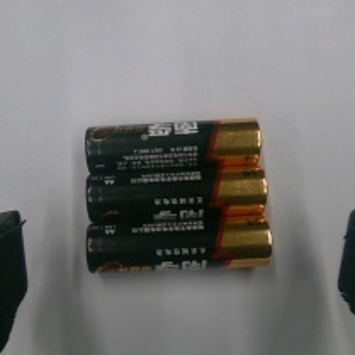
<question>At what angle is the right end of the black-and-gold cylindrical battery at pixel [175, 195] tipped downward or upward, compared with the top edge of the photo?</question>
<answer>Up by 2 degrees</answer>
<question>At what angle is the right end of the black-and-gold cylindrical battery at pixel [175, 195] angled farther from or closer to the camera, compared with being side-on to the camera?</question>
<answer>Farther by 1 degree</answer>
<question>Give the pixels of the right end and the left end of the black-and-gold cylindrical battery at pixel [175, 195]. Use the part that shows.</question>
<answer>[267, 192] and [86, 199]</answer>
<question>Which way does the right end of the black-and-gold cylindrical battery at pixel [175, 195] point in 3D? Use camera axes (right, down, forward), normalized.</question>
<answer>(1.00, -0.04, 0.02)</answer>
